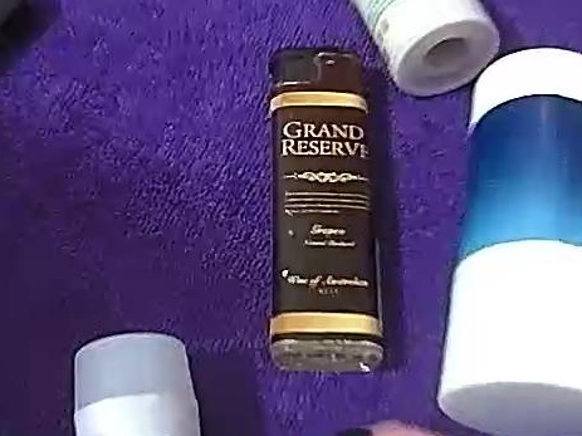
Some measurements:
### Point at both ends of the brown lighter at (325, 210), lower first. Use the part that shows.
(329, 373) and (315, 48)

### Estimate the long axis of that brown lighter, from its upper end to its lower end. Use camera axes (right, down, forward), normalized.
(0.02, 0.87, -0.48)

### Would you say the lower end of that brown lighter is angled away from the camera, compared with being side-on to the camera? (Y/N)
N

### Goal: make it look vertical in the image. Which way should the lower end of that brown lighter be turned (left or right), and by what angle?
Turn it 3 deg left

